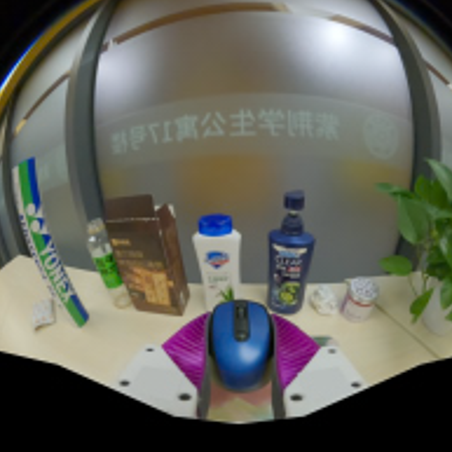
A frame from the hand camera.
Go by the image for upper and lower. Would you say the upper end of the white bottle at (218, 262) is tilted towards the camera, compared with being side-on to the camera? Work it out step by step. Ends: upper (215, 214); lower (222, 309)
Axis, lower to upper (right, down, forward): x=-0.04, y=-0.93, z=-0.37
Result: Yes.
